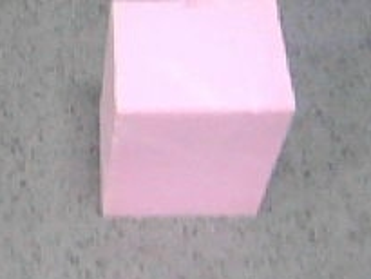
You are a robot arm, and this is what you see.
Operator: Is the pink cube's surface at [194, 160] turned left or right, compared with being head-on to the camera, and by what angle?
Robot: 6 degrees right
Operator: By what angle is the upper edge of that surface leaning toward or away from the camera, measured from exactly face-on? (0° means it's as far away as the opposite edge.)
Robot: 49 degrees toward
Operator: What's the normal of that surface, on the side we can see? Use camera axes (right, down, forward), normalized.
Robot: x=0.07, y=0.73, z=-0.68
